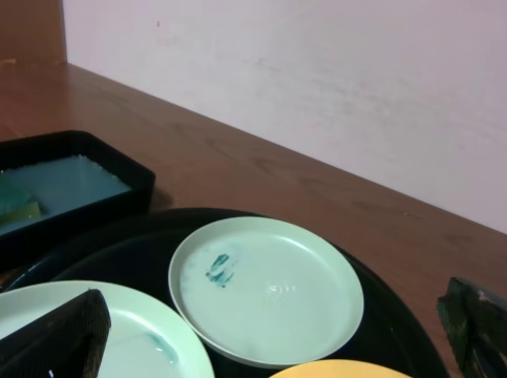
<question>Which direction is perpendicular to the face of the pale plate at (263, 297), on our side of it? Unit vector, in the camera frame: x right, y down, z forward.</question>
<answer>(0.15, -0.84, -0.51)</answer>
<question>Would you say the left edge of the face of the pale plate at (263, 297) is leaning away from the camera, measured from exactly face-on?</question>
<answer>No.</answer>
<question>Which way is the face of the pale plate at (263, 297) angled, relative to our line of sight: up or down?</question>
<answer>Up.</answer>
